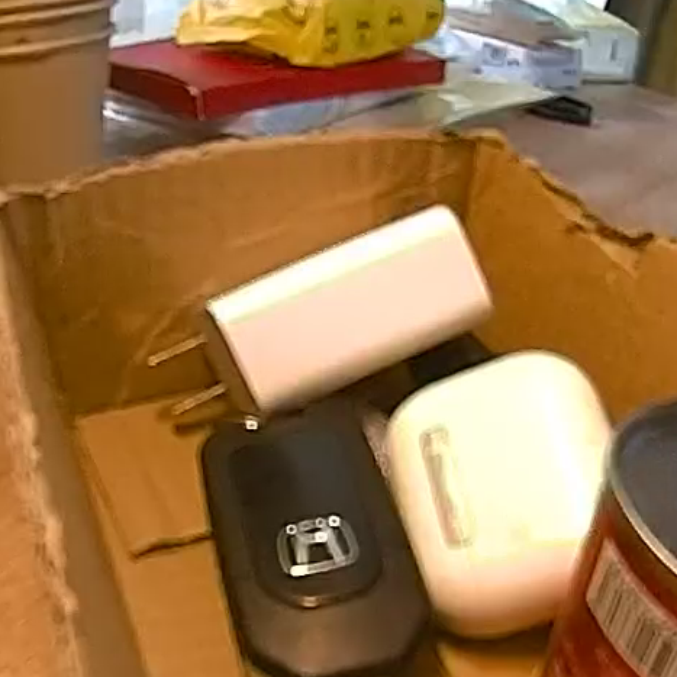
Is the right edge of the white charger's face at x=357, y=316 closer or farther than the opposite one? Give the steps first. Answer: Normal (right, down, forward): x=0.22, y=0.00, z=-0.98
Result: farther
